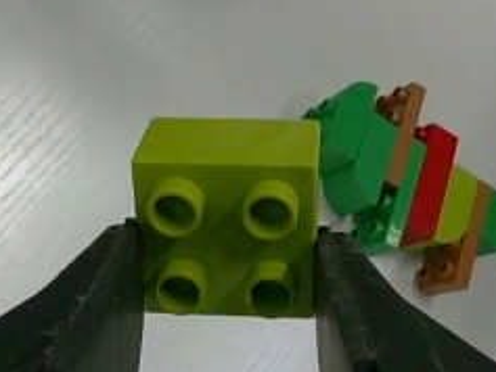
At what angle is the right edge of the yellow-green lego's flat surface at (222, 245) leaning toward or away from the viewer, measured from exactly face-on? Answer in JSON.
{"direction": "toward", "degrees": 7}

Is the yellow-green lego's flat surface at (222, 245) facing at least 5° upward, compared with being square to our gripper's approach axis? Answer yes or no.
Yes

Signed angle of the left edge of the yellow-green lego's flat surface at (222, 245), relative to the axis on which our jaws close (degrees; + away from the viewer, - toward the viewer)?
4

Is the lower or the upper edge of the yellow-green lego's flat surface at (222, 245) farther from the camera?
The lower edge

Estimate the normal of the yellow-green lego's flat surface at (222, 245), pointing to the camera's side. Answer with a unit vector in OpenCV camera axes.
[-0.09, 0.42, -0.90]

